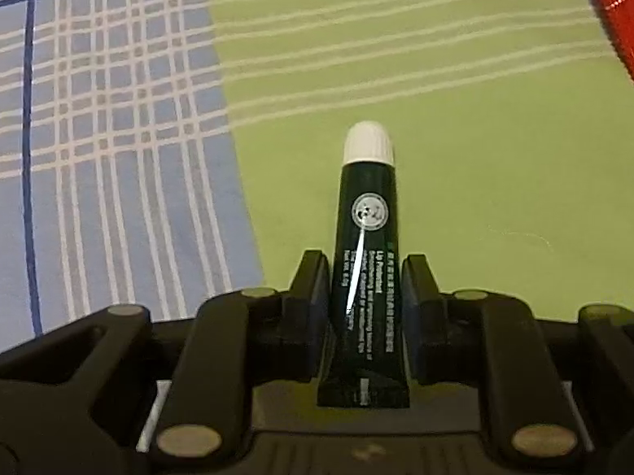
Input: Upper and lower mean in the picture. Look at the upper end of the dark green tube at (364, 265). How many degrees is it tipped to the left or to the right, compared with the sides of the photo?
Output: 2 degrees to the right
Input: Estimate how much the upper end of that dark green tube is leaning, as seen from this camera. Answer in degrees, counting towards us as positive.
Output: -36
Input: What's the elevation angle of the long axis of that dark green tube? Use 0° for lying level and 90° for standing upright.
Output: 20 degrees
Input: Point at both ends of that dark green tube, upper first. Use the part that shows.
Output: (369, 120) and (360, 408)
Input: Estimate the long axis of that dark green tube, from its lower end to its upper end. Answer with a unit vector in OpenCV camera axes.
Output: x=0.08, y=-0.81, z=0.59
